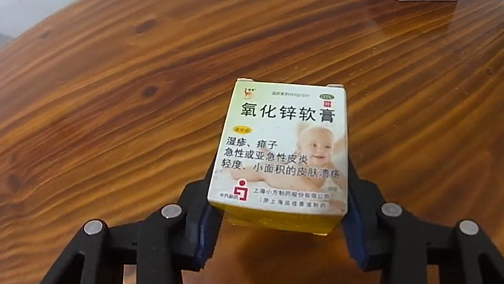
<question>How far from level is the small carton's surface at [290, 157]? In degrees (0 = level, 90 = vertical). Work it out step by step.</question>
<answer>Normal (right, down, forward): (-0.05, -0.43, -0.90)
Up: (-0.14, -0.51, -0.85)
Result: 8°</answer>
